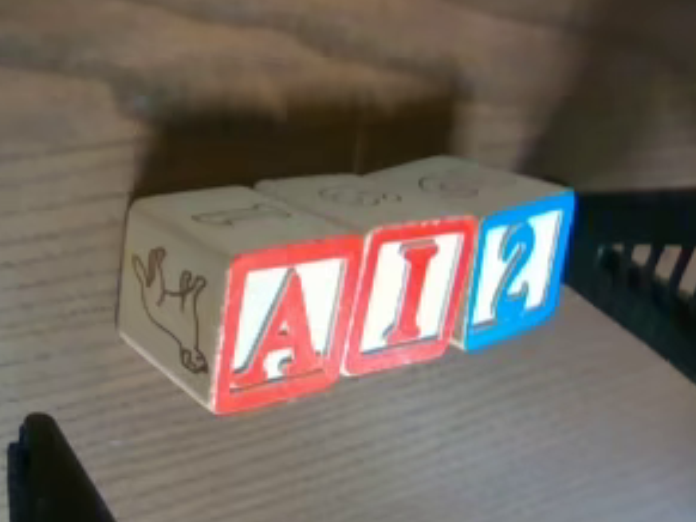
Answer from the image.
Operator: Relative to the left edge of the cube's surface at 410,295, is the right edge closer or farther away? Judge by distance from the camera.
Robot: farther away
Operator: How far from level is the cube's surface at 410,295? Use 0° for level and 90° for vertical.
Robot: 0°
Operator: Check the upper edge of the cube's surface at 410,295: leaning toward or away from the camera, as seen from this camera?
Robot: toward
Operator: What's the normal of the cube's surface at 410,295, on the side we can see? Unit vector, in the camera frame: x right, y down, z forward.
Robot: [0.72, 0.34, -0.60]
